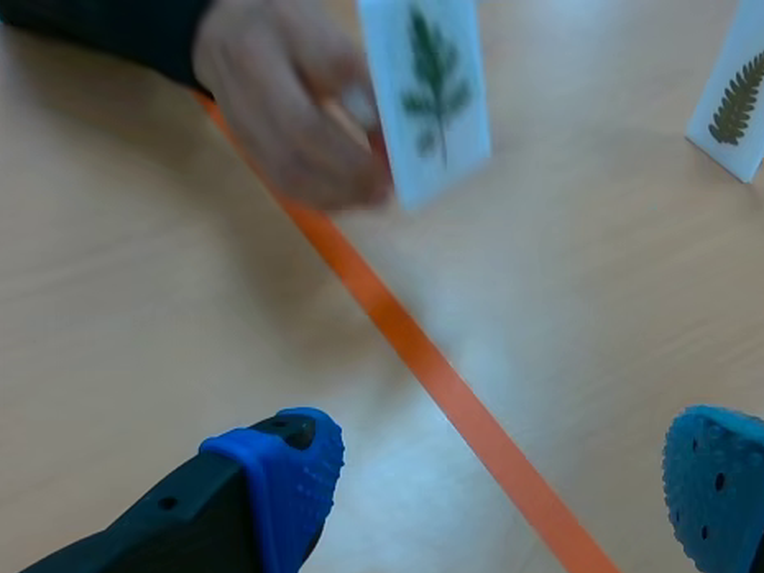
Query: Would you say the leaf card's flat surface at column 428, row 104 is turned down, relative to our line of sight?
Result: yes
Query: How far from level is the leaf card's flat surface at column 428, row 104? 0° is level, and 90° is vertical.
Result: 74 deg
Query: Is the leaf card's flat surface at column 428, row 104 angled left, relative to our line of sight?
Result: no
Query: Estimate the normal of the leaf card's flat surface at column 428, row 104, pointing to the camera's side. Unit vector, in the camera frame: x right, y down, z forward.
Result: x=0.64, y=0.37, z=-0.68
